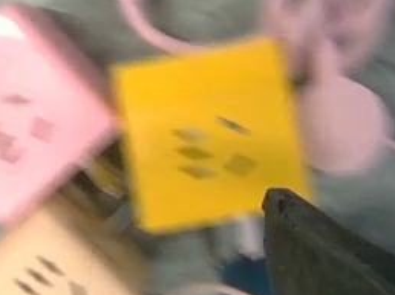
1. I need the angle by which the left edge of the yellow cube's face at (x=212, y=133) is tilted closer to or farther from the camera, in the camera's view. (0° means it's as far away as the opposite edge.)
2° closer
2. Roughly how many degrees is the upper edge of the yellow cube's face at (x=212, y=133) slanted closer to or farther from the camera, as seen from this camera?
1° closer
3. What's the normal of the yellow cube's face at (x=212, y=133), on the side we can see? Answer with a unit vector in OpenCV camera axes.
x=0.02, y=0.03, z=-1.00
